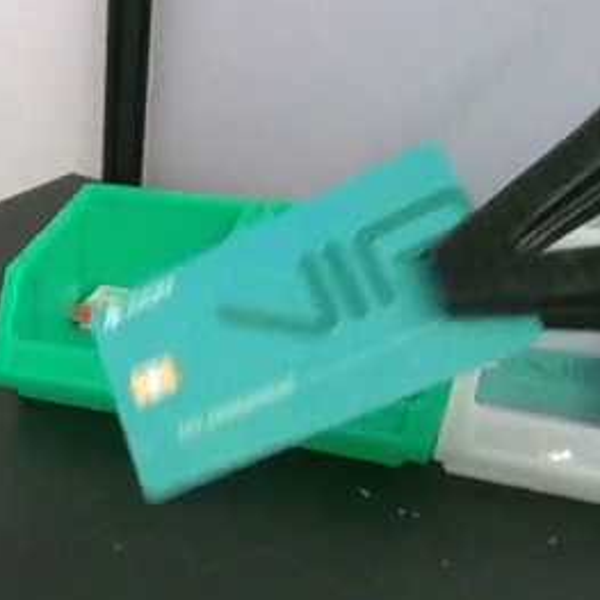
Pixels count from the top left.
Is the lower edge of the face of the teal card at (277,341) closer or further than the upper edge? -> closer
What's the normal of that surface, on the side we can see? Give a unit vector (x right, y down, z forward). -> x=-0.22, y=-0.41, z=-0.89
